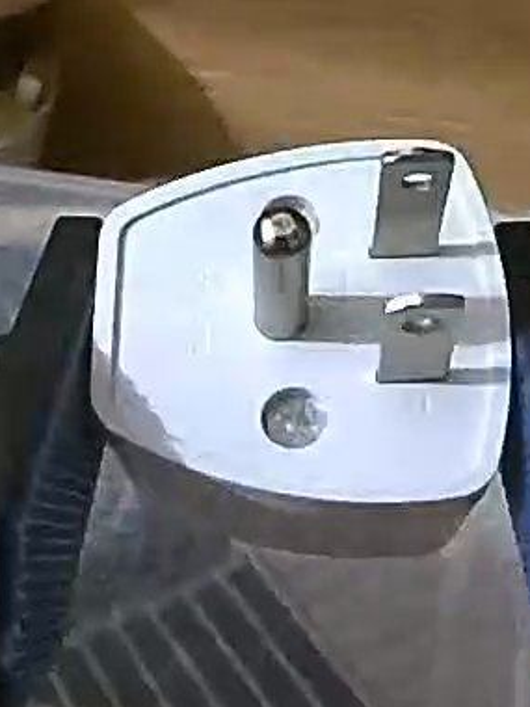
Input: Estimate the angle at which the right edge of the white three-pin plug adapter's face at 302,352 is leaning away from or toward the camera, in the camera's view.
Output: 6 degrees toward the camera
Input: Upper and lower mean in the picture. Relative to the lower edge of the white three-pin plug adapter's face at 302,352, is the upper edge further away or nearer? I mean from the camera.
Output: Further away
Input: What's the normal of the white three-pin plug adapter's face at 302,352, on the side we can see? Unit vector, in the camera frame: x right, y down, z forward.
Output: (-0.11, -0.41, -0.90)
